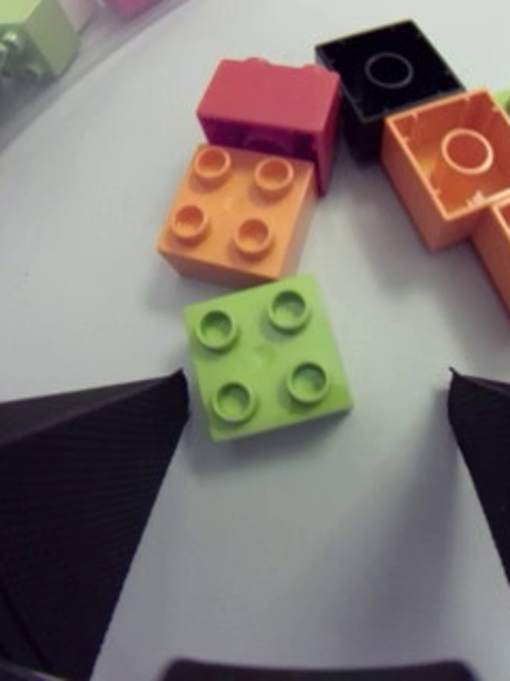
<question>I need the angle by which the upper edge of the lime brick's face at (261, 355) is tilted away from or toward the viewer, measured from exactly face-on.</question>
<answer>away from the viewer by 5°</answer>
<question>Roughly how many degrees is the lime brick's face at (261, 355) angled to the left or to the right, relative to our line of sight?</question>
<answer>to the left by 5°</answer>
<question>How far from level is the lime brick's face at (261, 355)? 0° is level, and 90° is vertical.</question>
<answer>6°</answer>
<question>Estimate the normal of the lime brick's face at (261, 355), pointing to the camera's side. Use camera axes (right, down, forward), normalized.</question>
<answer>[-0.10, -0.12, -0.99]</answer>
